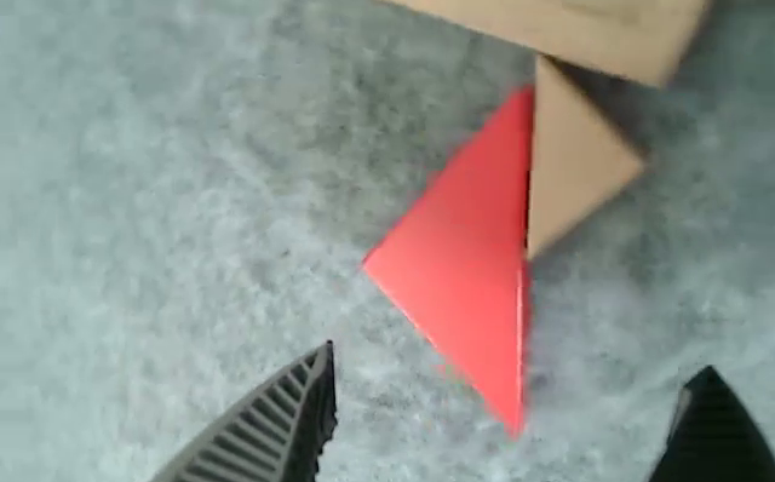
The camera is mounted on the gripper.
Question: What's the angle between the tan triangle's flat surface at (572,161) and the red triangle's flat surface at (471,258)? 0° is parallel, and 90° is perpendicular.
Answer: 1 degree

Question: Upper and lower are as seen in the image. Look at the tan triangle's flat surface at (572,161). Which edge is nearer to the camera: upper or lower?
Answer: The upper edge

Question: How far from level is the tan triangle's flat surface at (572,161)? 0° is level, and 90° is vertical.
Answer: 2 degrees

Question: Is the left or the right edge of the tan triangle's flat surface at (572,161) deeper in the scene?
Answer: The left edge

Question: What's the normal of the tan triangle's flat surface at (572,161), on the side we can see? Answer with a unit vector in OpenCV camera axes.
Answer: (-0.44, 0.27, -0.86)

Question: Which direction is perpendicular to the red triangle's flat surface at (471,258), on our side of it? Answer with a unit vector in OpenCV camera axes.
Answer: (-0.43, 0.27, -0.86)

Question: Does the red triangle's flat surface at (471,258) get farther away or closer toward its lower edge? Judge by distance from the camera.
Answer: Farther away

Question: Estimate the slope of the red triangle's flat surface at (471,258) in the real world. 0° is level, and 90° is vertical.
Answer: 2 degrees

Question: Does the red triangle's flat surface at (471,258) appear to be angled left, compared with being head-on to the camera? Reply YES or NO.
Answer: YES

